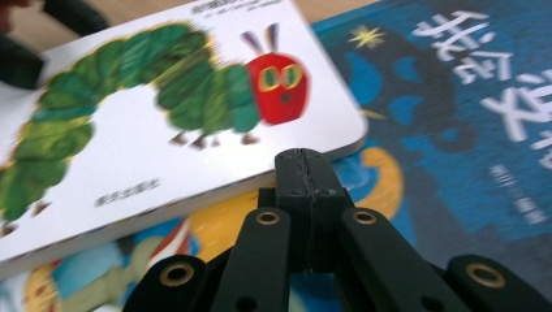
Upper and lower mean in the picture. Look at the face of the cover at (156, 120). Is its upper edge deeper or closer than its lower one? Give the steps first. Normal (right, down, forward): [-0.12, -0.47, -0.88]
Result: Deeper.
